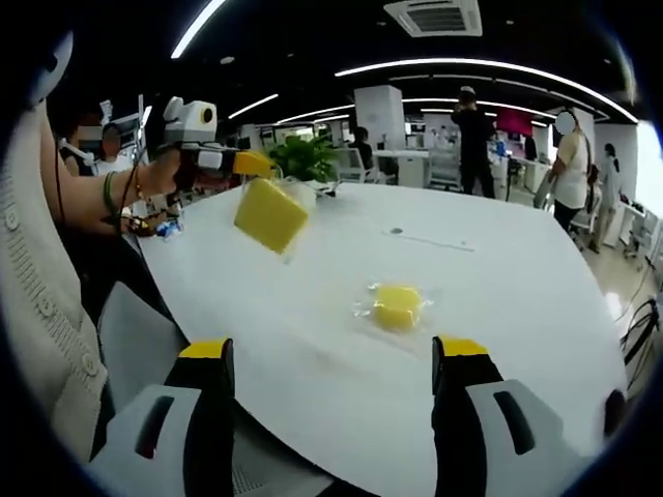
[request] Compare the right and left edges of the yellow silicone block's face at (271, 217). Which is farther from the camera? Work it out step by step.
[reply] Normal (right, down, forward): x=-0.09, y=0.27, z=-0.96
Result: the left edge
